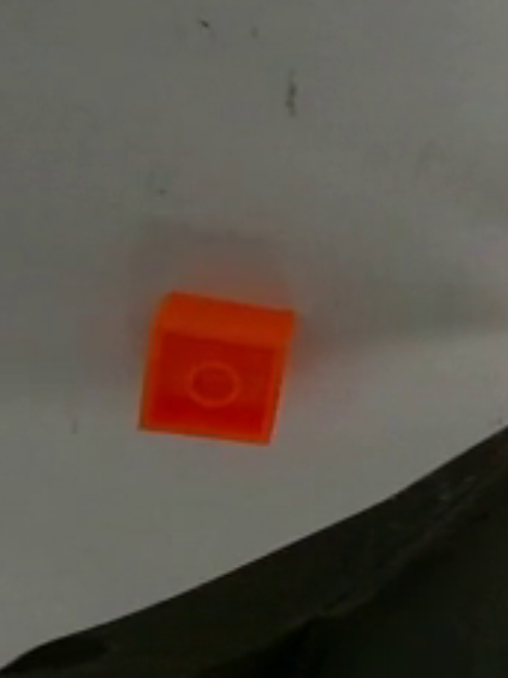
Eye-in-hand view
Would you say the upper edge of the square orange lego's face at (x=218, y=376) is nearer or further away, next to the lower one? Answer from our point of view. Nearer
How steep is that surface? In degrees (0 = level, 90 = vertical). 3°
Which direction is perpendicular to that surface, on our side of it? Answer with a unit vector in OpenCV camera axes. x=-0.10, y=0.39, z=-0.91
